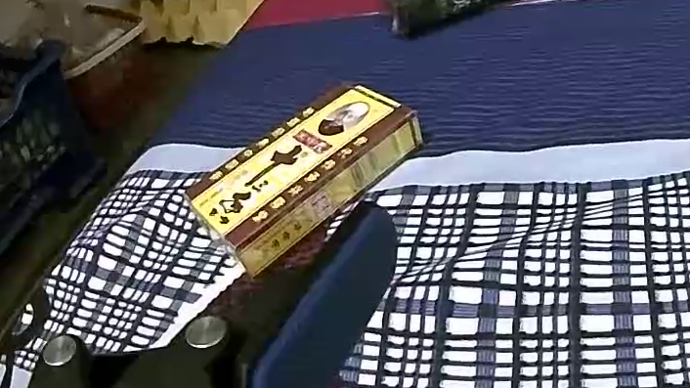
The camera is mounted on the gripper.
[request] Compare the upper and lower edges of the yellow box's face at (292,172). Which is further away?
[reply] upper
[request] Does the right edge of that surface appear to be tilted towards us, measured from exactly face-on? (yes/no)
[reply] yes
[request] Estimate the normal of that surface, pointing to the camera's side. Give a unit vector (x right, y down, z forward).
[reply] x=-0.27, y=-0.73, z=-0.63
